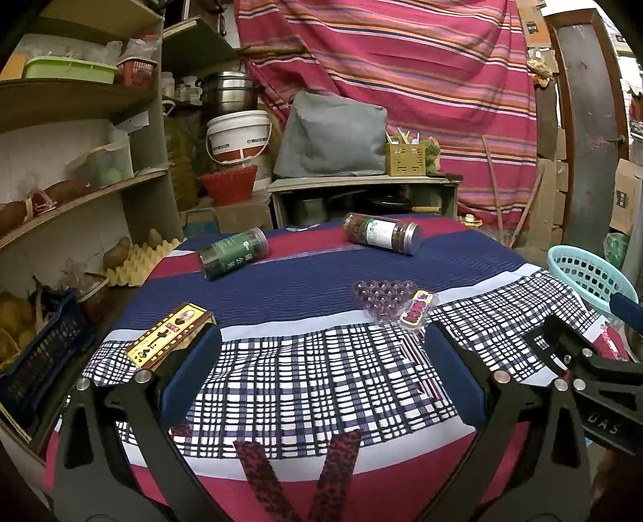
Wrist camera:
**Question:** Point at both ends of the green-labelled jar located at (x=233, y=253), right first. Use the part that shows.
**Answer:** (x=266, y=238) and (x=201, y=268)

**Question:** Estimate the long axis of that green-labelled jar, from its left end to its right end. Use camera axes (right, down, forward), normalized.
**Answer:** (0.70, -0.40, 0.59)

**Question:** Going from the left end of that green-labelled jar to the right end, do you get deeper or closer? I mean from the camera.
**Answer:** deeper

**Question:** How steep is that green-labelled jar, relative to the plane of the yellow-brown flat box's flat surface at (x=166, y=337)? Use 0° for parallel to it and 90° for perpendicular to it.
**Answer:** 3°

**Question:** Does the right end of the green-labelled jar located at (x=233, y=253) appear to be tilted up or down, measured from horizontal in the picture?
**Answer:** up

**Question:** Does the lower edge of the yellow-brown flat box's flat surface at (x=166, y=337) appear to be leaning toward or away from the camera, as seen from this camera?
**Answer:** toward the camera

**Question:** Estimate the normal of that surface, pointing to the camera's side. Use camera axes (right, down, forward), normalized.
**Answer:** (-0.05, -0.89, -0.45)

